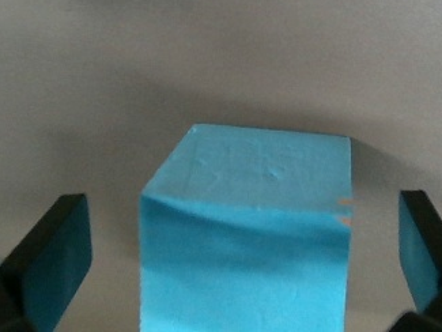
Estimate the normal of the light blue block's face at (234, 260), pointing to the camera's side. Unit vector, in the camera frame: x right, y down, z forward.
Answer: x=-0.19, y=0.36, z=-0.91
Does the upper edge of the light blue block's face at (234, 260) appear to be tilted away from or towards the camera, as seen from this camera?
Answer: towards the camera
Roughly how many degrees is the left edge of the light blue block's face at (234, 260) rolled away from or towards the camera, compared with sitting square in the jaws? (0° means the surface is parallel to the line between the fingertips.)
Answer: away from the camera by 5 degrees
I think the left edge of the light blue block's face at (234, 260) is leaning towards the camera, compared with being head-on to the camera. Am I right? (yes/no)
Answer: no
